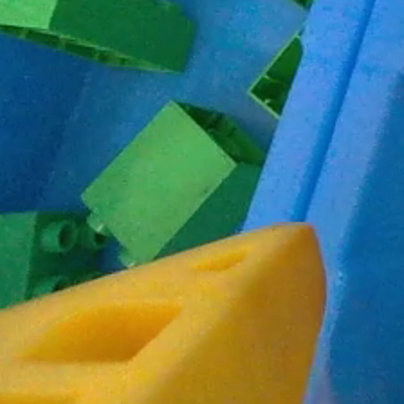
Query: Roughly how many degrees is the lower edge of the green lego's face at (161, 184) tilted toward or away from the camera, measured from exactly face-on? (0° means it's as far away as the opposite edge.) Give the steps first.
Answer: Normal (right, down, forward): x=-0.48, y=-0.05, z=-0.88
Result: Toward by 5°
